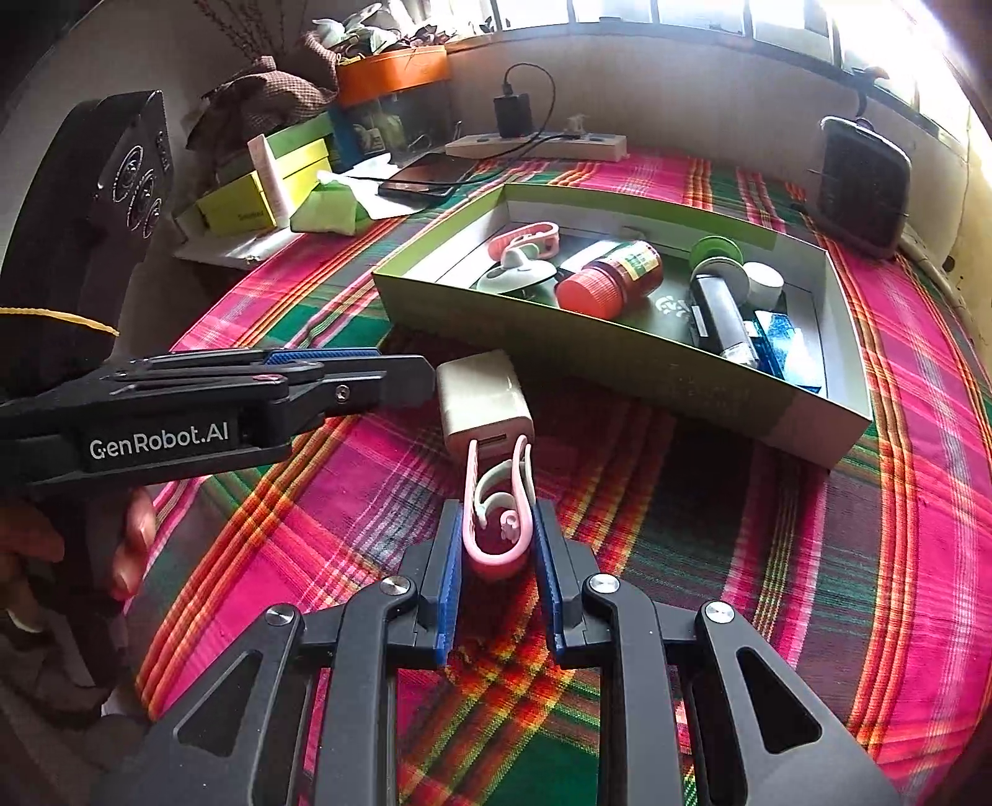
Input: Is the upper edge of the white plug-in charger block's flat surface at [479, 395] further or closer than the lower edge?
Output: Further.
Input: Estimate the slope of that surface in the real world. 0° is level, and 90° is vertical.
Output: 2°.
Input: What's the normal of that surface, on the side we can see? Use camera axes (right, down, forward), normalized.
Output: [-0.15, -0.66, -0.73]
